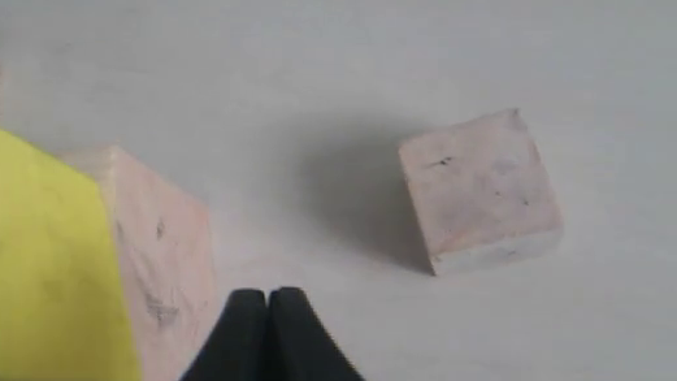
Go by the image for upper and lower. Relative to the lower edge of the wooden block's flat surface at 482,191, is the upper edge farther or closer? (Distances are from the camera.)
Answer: farther
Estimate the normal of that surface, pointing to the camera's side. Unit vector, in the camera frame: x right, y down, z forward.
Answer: [-0.20, -0.27, -0.94]
